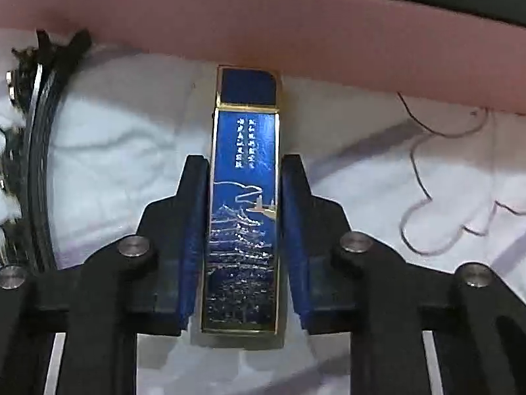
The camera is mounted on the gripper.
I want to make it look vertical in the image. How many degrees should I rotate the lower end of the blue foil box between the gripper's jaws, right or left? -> turn it right by 3 deg
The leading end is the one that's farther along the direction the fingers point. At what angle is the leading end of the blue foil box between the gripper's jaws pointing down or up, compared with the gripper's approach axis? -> up by 45 deg
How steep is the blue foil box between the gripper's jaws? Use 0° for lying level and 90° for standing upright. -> 2 deg
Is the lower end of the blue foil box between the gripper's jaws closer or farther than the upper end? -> closer
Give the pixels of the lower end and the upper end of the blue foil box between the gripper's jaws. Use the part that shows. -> (235, 334) and (248, 67)
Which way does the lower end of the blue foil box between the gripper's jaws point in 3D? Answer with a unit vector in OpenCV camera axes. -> x=-0.03, y=0.98, z=-0.20
